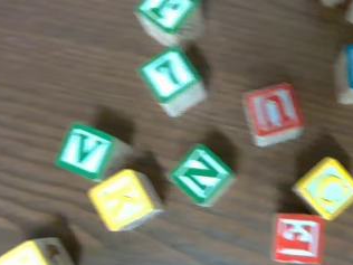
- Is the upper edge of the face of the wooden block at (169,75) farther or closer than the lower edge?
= Farther.
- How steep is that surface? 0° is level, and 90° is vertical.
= 1 deg.
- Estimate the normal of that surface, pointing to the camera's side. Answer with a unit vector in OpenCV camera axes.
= [-0.22, -0.21, -0.95]
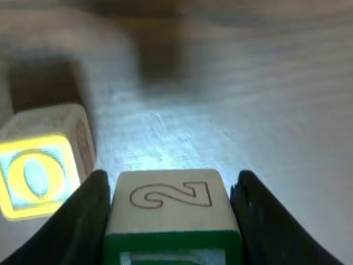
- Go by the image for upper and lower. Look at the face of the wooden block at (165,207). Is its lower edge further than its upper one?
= No.
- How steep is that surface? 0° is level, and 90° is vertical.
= 85 deg.
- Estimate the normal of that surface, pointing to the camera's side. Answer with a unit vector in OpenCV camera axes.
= [-0.03, -0.94, -0.34]
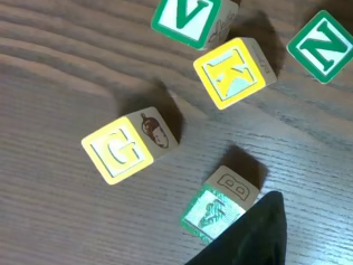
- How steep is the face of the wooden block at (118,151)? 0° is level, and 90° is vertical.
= 1 deg.
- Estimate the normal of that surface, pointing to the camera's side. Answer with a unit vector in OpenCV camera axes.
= [-0.40, 0.23, -0.89]
